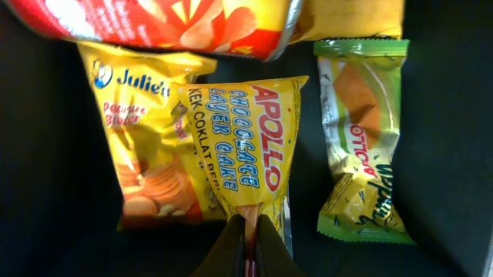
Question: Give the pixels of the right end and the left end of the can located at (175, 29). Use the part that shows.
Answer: (298, 36) and (13, 20)

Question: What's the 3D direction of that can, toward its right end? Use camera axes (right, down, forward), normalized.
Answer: [1.00, 0.02, 0.09]

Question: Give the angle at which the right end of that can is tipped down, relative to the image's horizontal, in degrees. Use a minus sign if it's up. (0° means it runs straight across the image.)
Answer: 3

